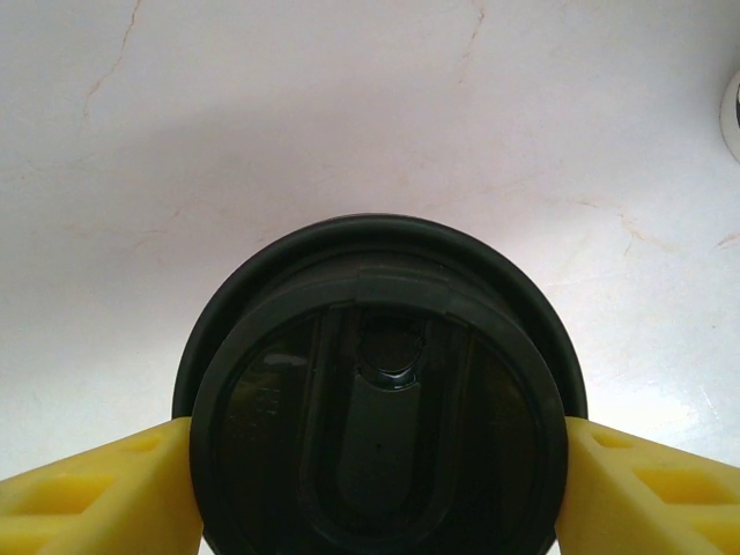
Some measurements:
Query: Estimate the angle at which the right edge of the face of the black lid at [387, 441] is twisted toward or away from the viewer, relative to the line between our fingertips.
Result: 0 degrees.
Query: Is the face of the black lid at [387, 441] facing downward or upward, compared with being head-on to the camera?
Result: Downward.
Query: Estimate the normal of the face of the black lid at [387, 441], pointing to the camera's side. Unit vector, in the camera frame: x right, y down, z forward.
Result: x=-0.01, y=0.08, z=-1.00
